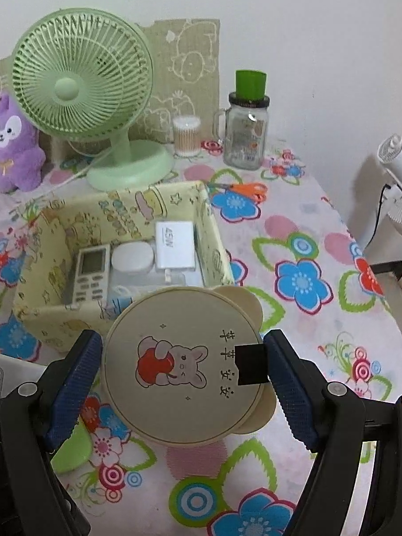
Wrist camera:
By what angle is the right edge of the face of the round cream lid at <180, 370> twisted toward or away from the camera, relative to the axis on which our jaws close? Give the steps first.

Normal (right, down, forward): (-0.04, -0.35, -0.93)
Line between the fingertips: (1.00, 0.00, 0.07)
Result: 6° toward the camera

